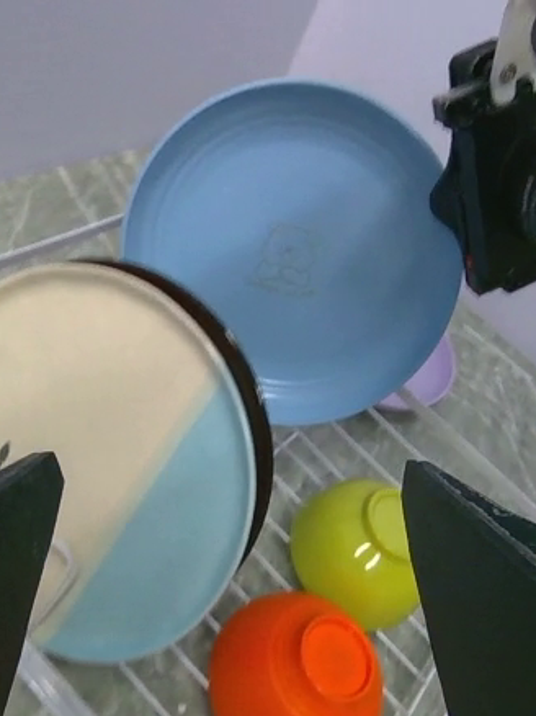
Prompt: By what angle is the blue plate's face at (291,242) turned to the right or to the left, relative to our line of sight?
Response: 1° to the left

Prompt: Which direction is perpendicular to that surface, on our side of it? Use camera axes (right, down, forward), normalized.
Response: x=-0.05, y=0.24, z=-0.97

